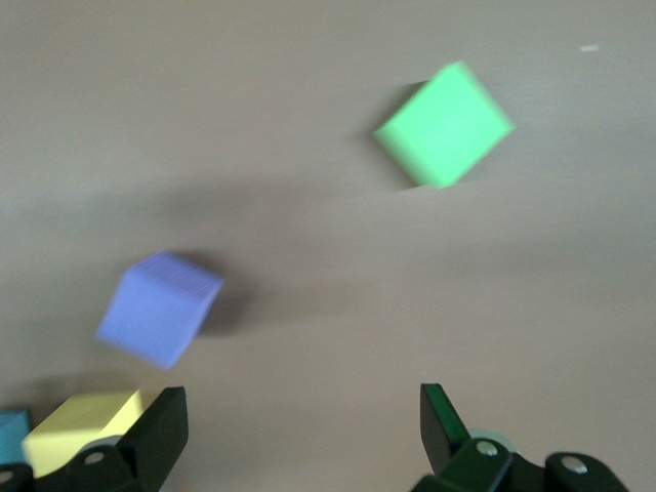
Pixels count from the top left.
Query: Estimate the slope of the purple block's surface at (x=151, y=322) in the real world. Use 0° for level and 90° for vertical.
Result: 1 degree.
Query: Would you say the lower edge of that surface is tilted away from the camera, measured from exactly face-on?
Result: Yes.
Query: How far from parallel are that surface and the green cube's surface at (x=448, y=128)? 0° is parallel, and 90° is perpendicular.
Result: 1 degree.
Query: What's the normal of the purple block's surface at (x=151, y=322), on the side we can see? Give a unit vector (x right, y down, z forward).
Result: (0.00, 0.20, -0.98)
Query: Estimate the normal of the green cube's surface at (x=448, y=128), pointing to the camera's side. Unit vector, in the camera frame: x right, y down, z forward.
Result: (0.02, 0.19, -0.98)
